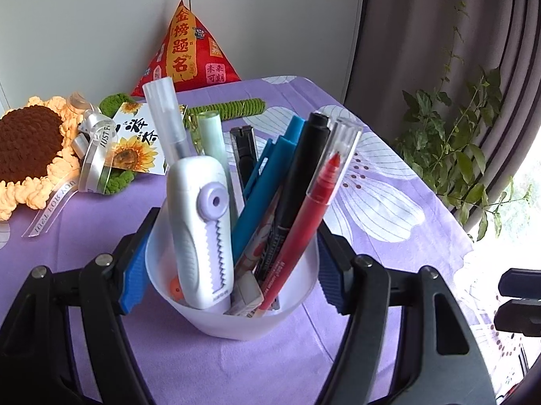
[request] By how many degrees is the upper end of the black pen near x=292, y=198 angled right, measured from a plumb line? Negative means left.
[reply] 6
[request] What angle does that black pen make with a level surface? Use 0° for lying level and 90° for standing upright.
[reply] 60 degrees
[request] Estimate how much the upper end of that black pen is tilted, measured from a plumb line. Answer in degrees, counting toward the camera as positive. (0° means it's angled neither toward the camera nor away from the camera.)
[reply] -30
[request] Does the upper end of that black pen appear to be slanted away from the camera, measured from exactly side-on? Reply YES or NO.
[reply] NO
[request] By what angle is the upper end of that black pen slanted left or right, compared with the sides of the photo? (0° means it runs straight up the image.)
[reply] 21 degrees right
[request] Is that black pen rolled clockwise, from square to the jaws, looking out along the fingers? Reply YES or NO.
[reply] YES
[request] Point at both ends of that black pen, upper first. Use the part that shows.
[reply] x=321, y=113 and x=257, y=281
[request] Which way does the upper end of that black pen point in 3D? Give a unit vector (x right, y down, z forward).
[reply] x=0.30, y=-0.86, z=-0.40
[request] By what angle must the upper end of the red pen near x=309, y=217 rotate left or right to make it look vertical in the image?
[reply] Turn it 26 degrees left
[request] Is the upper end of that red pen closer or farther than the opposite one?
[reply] Closer
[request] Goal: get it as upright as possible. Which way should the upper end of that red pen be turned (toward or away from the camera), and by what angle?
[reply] Turn it 29 degrees toward the camera
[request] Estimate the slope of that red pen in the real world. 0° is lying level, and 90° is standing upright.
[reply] 61 degrees
